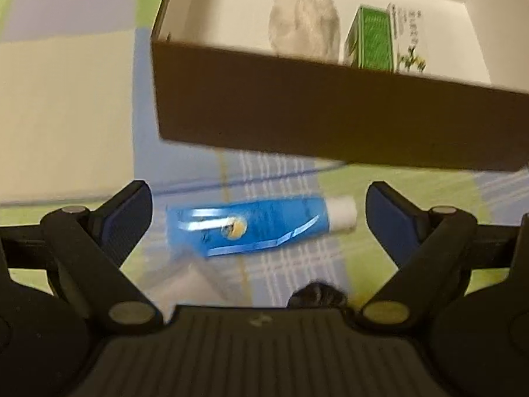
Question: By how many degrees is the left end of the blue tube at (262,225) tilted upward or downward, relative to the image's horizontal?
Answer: 8° down

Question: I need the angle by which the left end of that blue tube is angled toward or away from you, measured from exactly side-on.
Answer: 4° away

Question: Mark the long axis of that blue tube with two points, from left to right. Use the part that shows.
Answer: (167,235) and (357,209)

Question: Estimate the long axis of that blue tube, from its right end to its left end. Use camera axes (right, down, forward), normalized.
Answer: x=-0.99, y=0.14, z=0.05

